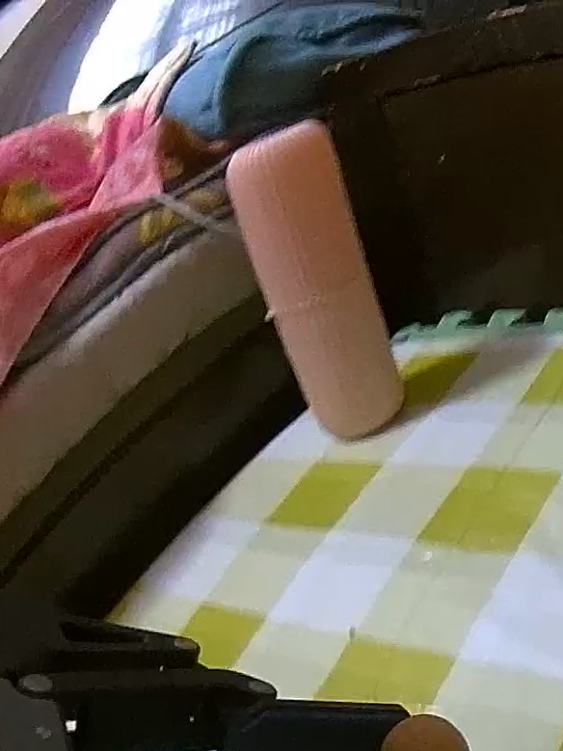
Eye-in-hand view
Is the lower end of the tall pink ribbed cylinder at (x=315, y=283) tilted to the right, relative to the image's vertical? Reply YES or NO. YES
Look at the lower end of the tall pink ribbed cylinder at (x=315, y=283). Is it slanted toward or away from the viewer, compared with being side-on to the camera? away
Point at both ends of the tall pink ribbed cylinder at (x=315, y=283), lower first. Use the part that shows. (x=371, y=432) and (x=269, y=135)
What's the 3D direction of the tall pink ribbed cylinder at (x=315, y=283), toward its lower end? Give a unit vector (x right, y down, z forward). x=0.41, y=0.85, z=0.33
